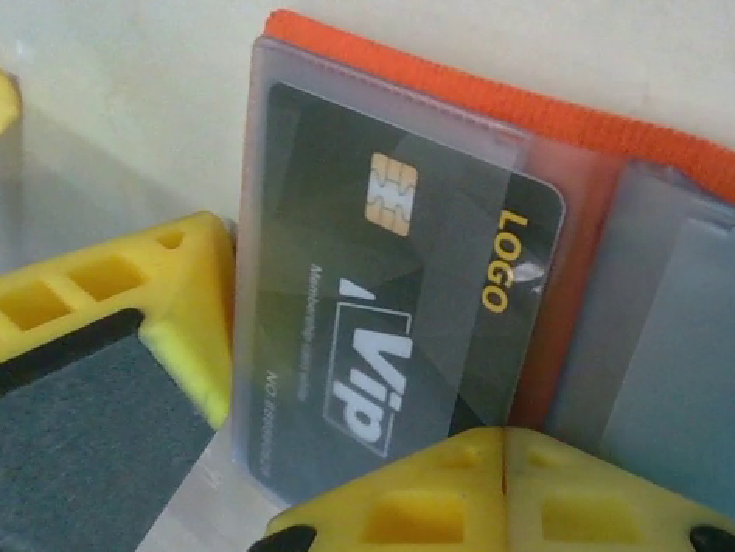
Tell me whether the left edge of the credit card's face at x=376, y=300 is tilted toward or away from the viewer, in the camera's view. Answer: Away.
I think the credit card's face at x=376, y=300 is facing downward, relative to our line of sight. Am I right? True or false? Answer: True.
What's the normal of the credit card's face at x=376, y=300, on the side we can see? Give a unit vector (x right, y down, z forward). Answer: (-0.67, 0.28, -0.69)
